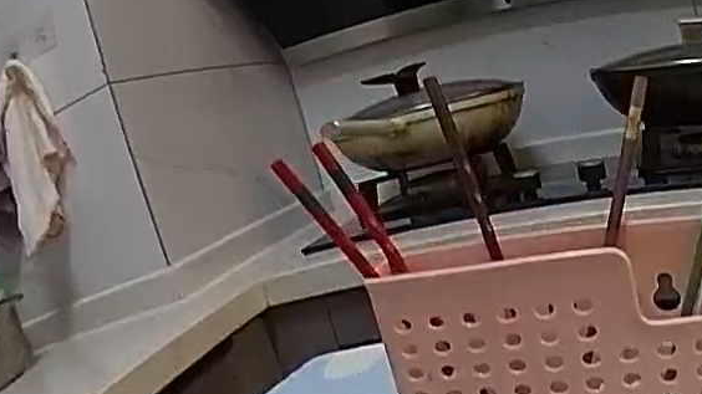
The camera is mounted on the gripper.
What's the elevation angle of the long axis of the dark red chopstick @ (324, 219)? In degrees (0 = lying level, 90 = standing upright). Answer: 67 degrees
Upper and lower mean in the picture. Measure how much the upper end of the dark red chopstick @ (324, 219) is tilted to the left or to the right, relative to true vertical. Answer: left by 23 degrees
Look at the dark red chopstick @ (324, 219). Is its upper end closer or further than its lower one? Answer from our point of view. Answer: closer
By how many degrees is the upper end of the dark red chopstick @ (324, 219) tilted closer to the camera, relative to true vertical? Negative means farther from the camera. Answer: 3
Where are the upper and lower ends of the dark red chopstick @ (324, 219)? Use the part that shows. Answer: (274, 160) and (374, 279)
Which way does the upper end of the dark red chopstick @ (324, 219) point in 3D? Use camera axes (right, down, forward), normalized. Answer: x=-0.61, y=-0.78, z=-0.15
